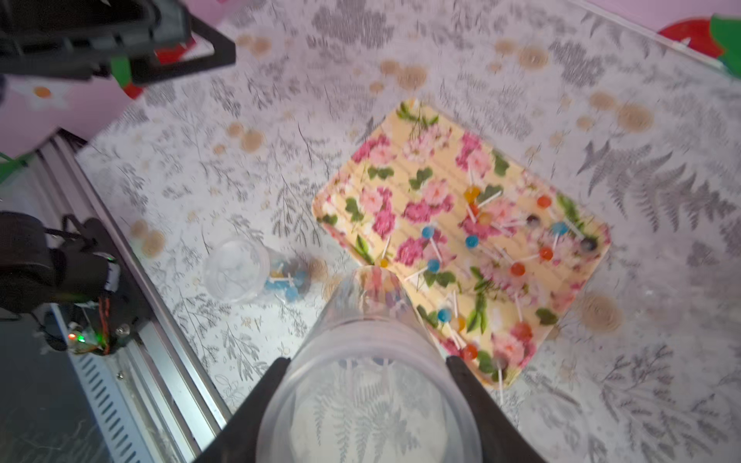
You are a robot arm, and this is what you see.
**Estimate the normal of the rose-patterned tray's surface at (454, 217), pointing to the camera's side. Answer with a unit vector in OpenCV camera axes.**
[-0.13, -0.27, -0.95]

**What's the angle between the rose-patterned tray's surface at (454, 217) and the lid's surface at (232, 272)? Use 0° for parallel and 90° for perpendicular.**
2°

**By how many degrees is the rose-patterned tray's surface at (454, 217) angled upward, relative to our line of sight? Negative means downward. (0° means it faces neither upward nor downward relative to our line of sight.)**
19

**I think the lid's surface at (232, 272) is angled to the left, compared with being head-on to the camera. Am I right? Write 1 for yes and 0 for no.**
1

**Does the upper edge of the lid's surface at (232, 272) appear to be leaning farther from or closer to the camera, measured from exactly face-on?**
farther

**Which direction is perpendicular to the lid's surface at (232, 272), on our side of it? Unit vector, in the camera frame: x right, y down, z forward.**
[-0.12, -0.24, -0.96]

